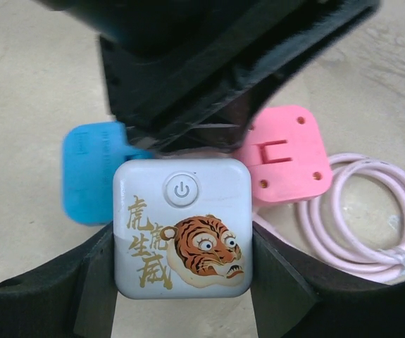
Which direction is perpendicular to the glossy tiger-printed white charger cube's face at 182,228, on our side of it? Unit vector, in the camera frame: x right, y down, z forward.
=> (0.09, -0.19, -0.98)
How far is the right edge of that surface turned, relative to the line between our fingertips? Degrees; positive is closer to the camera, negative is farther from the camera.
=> -3
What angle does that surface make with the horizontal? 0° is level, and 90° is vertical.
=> 5°
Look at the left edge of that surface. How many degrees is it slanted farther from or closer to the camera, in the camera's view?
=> 2° closer to the camera
